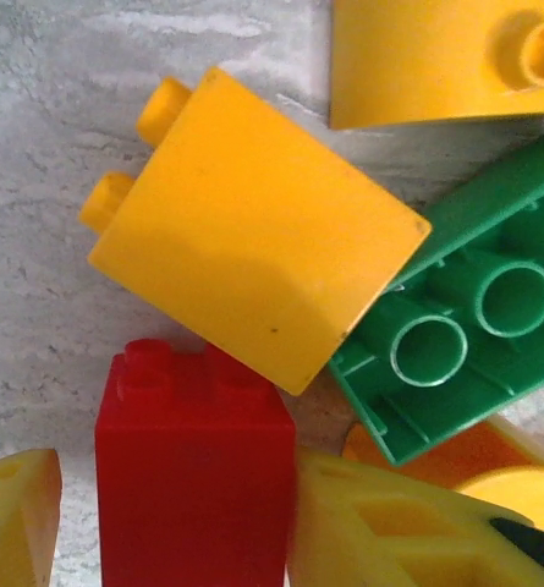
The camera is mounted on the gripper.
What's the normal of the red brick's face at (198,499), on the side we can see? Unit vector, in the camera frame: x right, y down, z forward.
[0.24, 0.23, -0.94]

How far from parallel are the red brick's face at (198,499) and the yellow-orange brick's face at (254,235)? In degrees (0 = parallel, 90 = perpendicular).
2°.

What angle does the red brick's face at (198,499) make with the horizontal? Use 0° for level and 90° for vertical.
2°.

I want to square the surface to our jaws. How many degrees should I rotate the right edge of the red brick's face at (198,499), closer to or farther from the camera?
Turn it 2° closer to the camera.

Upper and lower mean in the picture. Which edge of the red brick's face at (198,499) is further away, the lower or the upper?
Lower.

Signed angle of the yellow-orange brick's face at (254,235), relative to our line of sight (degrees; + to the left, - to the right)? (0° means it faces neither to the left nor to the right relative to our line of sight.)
-11

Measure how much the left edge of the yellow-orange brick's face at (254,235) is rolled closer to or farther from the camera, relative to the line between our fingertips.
0°.

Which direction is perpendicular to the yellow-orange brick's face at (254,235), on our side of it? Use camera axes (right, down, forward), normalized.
[0.21, 0.25, -0.95]

